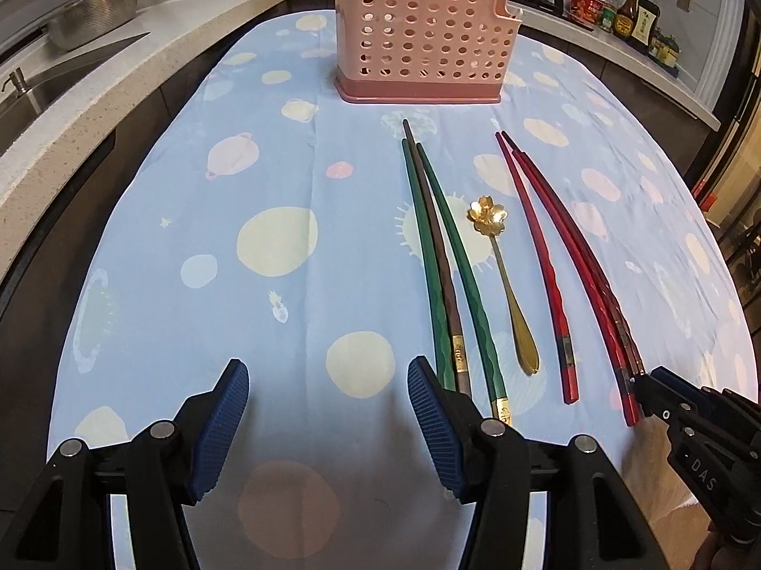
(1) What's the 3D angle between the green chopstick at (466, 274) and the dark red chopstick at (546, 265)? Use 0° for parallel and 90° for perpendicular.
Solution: 10 degrees
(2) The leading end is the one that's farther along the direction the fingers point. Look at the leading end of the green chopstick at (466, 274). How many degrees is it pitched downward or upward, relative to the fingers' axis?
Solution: up by 42 degrees
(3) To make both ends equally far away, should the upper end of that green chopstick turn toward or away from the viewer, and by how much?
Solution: turn it toward the viewer by 34 degrees
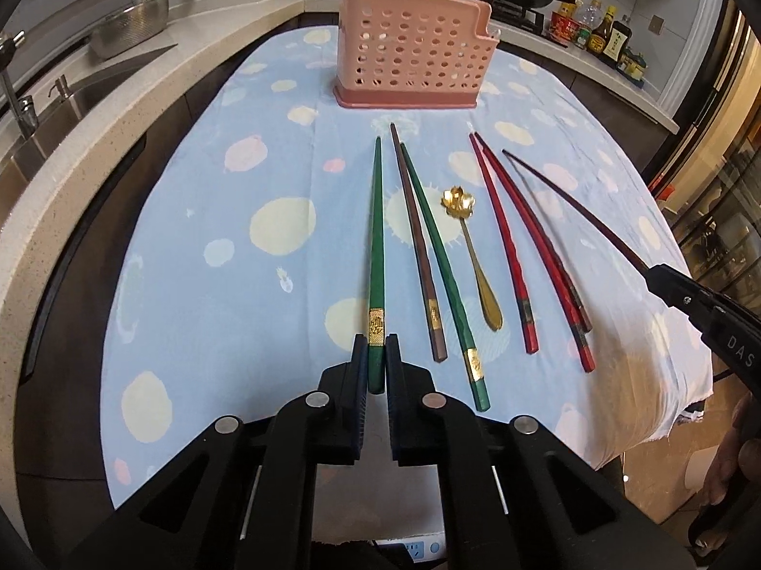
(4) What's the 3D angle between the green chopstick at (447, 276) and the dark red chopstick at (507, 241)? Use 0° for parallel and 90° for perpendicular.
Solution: 10 degrees
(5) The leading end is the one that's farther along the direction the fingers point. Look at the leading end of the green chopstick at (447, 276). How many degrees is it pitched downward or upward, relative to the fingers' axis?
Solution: up by 44 degrees
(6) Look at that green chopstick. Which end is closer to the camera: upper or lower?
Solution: lower
